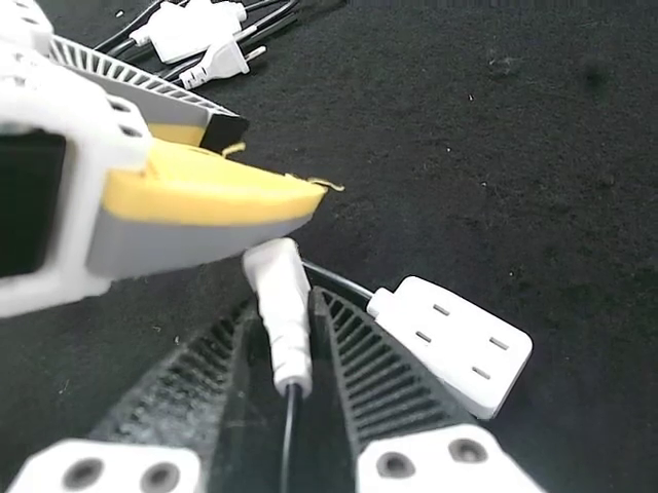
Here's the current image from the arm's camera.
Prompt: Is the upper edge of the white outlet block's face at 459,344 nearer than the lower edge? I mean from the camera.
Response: no

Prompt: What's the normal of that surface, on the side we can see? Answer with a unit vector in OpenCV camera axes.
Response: (-0.14, -0.52, -0.84)

